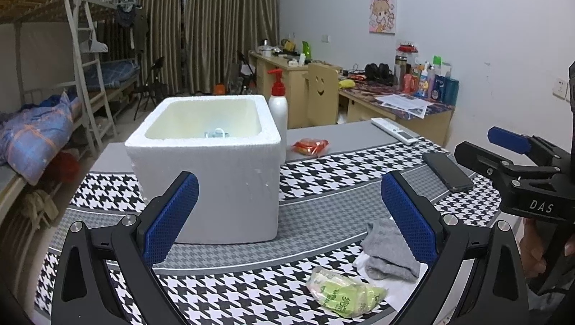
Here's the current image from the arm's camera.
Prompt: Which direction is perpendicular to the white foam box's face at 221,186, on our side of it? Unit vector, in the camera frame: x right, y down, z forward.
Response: (0.21, 0.53, -0.82)

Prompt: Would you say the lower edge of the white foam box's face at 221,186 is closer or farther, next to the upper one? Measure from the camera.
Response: Farther

